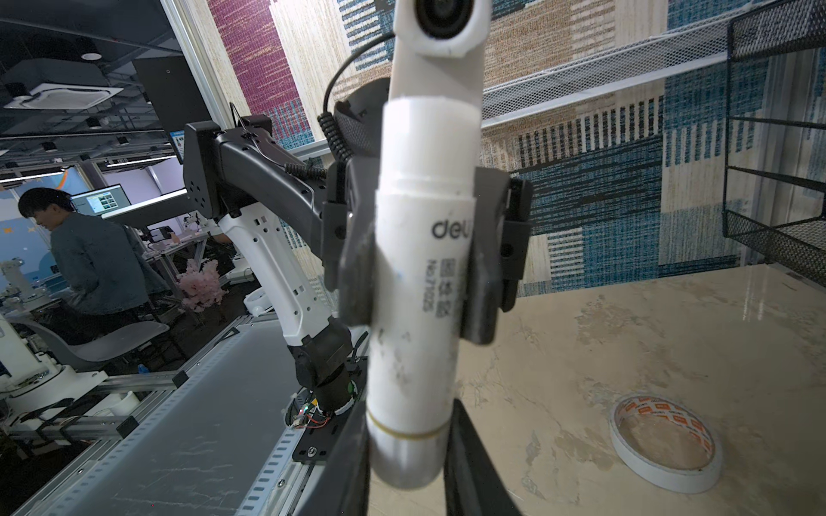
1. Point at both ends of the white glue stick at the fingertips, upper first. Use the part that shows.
<433, 96> and <403, 488>
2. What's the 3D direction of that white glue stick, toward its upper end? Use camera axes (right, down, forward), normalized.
(0.08, -0.98, -0.21)
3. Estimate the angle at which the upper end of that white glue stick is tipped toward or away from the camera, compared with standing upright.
Away by 7°
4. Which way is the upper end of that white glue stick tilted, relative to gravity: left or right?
Right
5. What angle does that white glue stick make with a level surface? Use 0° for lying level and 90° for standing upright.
68°
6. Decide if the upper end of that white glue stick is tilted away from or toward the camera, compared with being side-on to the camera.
Toward
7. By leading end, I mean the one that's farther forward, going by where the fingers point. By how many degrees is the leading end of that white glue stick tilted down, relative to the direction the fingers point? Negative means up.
-75
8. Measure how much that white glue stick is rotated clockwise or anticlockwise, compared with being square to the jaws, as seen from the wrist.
Clockwise by 4°
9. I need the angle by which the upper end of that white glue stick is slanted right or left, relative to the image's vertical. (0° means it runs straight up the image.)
Right by 4°
